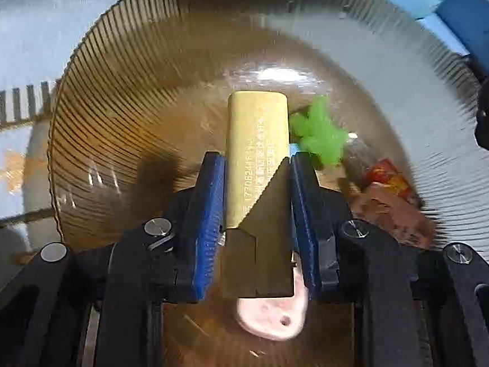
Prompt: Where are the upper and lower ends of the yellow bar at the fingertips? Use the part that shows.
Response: column 255, row 91 and column 258, row 297

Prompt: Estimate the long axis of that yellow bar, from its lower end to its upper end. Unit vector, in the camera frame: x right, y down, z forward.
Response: x=0.00, y=-0.96, z=0.28

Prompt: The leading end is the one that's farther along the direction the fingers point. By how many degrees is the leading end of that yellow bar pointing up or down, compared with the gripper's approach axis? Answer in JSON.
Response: {"direction": "up", "degrees": 40}

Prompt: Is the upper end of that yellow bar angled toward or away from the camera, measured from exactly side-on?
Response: Away

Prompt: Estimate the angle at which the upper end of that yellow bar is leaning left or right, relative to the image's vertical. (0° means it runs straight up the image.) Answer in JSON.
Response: {"direction": "left", "degrees": 1}

